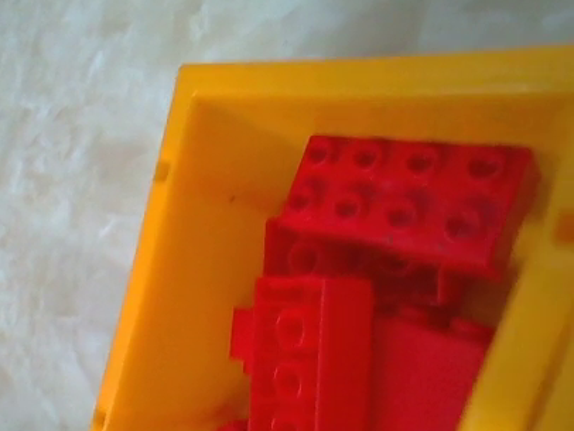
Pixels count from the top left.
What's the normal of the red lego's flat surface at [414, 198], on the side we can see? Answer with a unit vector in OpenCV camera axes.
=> [-0.49, -0.24, -0.84]
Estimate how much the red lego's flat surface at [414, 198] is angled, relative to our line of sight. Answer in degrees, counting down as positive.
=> -16
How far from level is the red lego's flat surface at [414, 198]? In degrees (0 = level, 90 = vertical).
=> 4°
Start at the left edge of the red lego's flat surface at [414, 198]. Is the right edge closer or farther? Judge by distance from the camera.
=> closer
